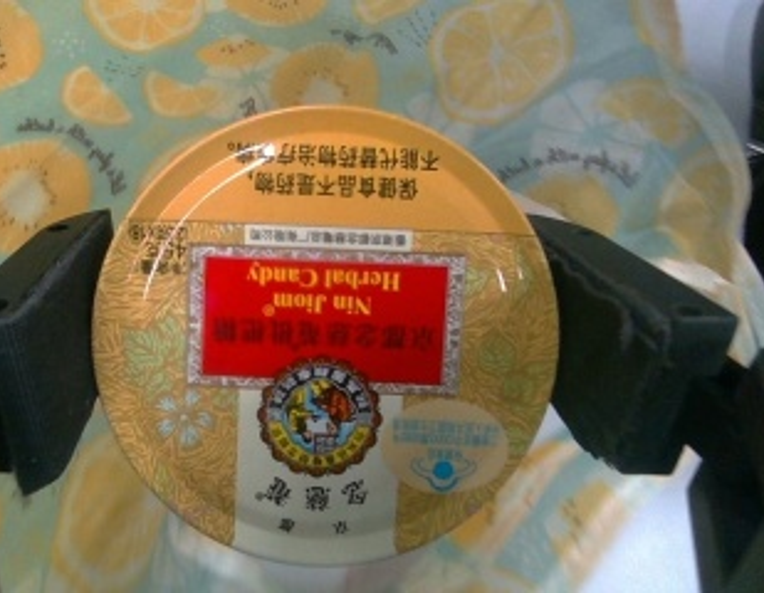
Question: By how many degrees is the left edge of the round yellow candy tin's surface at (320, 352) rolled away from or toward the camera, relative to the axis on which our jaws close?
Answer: 1° away.

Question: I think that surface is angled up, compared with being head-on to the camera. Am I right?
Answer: No.

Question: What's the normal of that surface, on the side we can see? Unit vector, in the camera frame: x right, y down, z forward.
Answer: [0.17, 0.07, -0.98]

